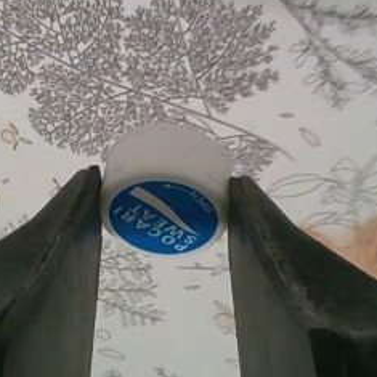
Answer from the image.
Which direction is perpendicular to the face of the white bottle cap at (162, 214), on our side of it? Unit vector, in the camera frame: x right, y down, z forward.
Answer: (-0.01, 0.68, -0.73)
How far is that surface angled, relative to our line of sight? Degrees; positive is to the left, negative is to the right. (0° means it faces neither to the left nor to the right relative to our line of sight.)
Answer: 3
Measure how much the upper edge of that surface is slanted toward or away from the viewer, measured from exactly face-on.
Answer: 45° toward
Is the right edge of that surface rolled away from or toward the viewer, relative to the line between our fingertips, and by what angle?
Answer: 1° toward
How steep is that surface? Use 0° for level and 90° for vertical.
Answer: 15°
